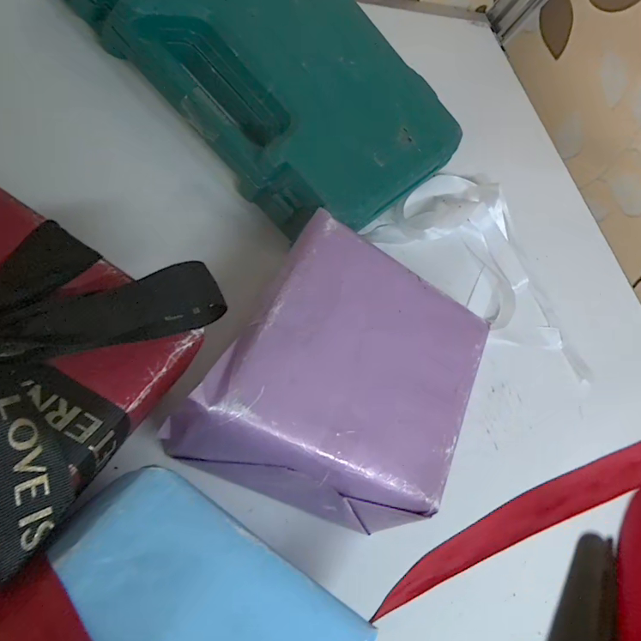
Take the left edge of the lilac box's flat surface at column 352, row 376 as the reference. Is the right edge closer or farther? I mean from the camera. Farther
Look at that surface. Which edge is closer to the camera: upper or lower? Lower
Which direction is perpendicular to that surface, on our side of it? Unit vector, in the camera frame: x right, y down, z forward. (0.40, -0.37, -0.84)
